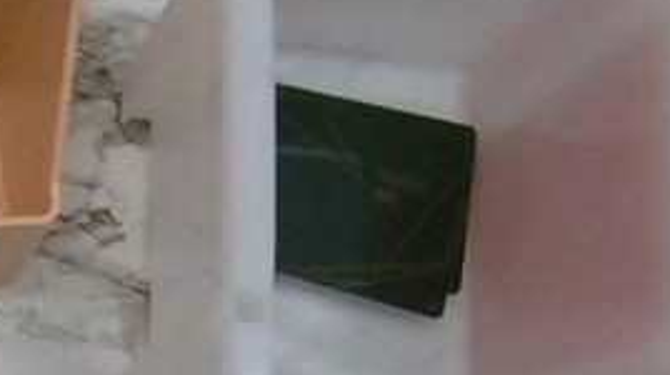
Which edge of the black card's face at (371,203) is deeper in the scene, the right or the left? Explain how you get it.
Normal (right, down, forward): x=0.45, y=-0.38, z=-0.81
Result: Right

